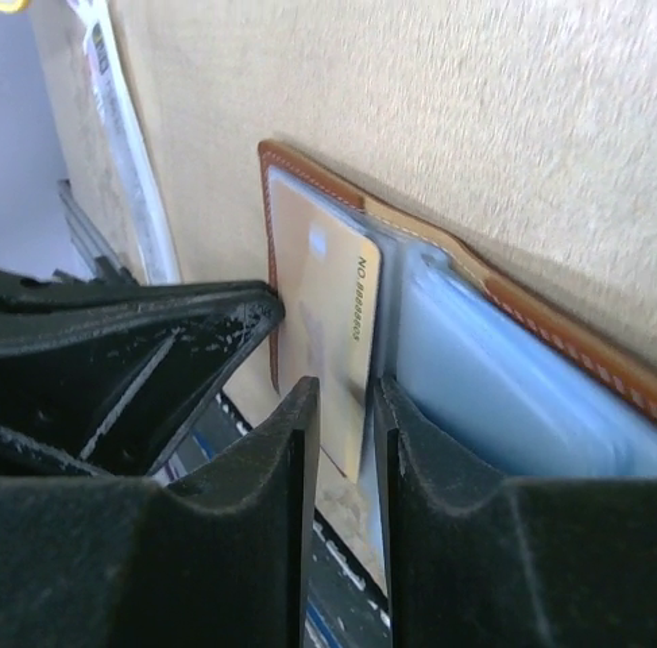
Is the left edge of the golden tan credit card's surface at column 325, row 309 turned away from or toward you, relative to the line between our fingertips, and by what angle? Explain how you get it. Normal (right, down, forward): (-0.84, 0.26, -0.47)
Line between the fingertips: (1.00, -0.01, -0.05)
Result: Away by 55°
